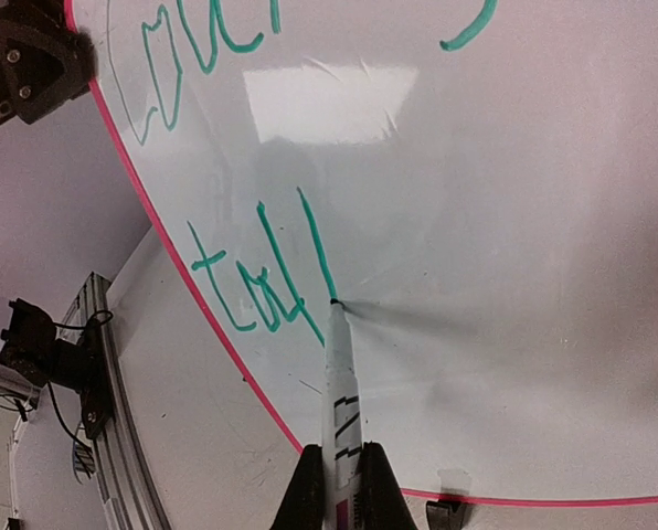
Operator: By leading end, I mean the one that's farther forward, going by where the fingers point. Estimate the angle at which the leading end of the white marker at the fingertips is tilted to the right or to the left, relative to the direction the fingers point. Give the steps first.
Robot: Ends: upper (338, 300); lower (344, 529)
Axis, lower to upper (right, down, forward): x=0.01, y=-0.57, z=0.82
Fingers: x=0.04, y=-0.44, z=0.90
Result: 2° left
